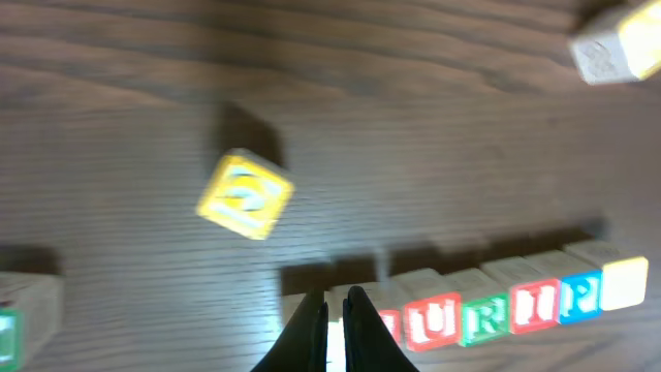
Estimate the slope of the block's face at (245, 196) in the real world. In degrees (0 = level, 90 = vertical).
0°.
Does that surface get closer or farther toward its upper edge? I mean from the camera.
Closer.
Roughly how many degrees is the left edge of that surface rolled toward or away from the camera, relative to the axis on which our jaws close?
Toward by 10°.
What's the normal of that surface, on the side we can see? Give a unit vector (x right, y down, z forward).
(0.17, 0.20, -0.96)
